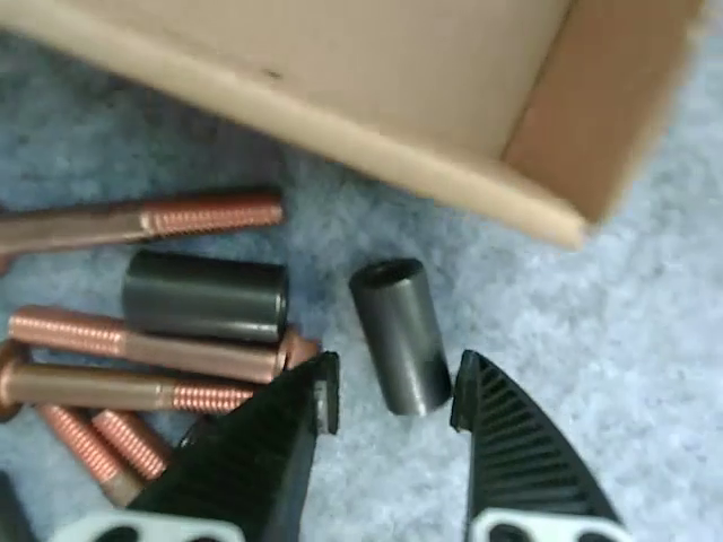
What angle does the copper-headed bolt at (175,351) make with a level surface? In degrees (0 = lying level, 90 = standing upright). 4°
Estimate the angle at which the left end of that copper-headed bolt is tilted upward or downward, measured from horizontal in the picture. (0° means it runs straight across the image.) up by 9°
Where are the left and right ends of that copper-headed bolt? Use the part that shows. (9,323) and (315,373)
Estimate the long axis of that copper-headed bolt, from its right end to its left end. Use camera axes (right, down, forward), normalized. x=-0.99, y=-0.16, z=0.03
